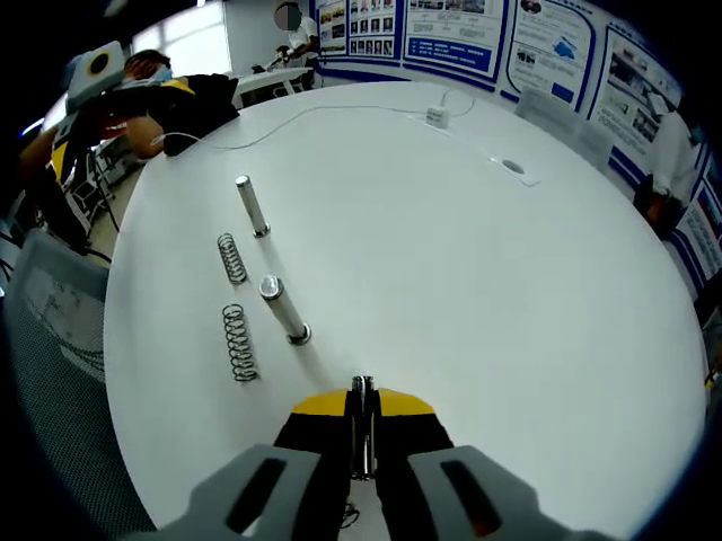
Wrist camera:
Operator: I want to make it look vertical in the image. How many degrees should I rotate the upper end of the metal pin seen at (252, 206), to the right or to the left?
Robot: turn it right by 21 deg
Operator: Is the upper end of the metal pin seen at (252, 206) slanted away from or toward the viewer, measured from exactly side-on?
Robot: toward
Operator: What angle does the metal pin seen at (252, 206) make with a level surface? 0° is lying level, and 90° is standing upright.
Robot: 89 deg
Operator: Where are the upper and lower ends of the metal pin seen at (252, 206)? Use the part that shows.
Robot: (241, 176) and (264, 236)
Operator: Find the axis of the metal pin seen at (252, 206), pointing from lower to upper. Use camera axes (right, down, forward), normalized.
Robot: x=0.00, y=-0.58, z=-0.81
